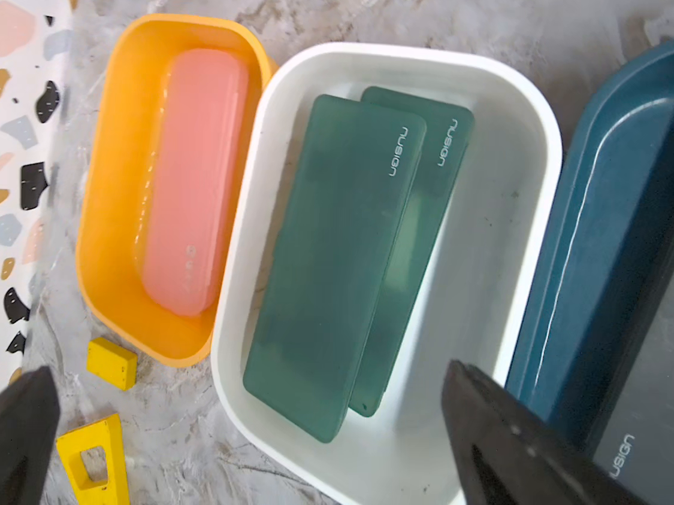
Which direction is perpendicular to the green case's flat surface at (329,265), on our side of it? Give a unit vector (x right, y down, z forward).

(-0.33, 0.15, -0.93)

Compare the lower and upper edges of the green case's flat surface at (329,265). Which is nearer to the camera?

The upper edge.

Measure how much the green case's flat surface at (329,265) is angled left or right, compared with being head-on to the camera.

Left by 21 degrees.

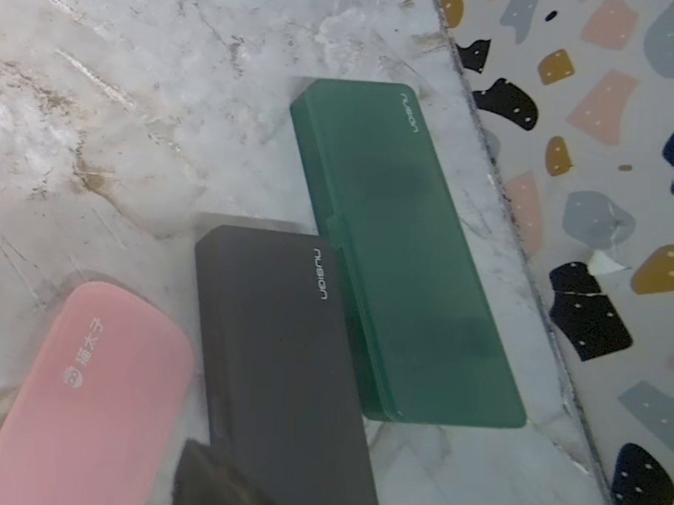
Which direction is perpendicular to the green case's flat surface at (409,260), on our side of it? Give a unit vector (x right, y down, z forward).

(0.58, -0.30, -0.76)

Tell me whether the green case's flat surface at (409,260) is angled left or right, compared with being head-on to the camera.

Right.

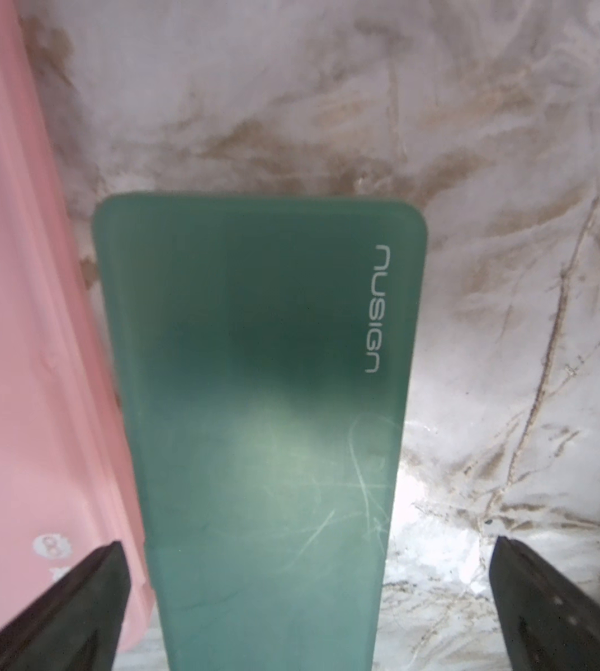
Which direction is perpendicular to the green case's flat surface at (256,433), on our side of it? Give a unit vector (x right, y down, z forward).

(0.02, 0.36, -0.93)

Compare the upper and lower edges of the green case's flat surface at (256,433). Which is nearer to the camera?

The upper edge.

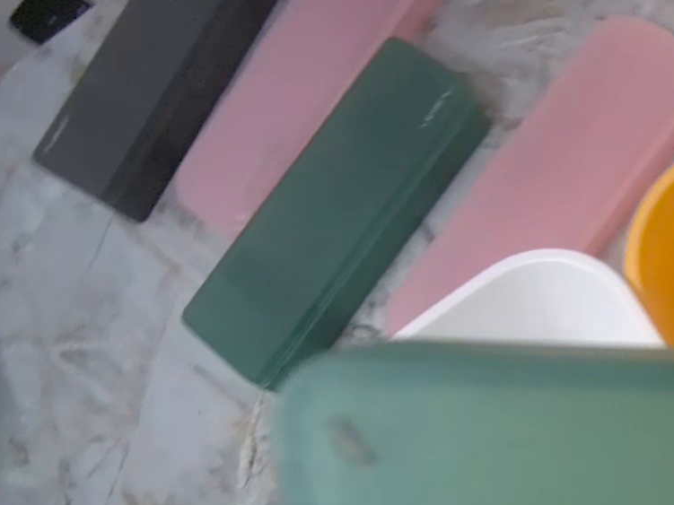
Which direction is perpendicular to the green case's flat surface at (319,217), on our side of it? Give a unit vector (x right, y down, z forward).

(-0.56, -0.48, -0.67)

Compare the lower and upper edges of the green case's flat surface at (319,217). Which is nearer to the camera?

The lower edge.

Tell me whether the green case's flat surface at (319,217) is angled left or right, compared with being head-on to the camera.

Left.

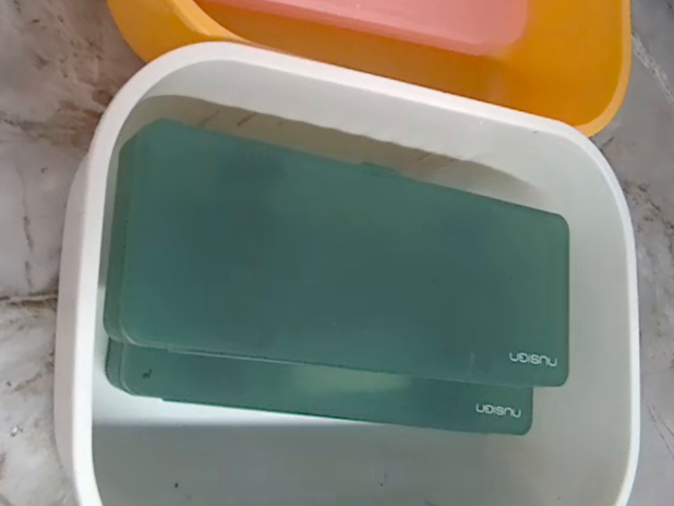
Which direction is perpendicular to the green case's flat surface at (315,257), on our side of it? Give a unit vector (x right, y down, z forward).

(0.60, -0.08, -0.80)

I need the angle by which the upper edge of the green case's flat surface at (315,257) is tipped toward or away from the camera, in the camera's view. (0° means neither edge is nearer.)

Away from the camera by 5 degrees.

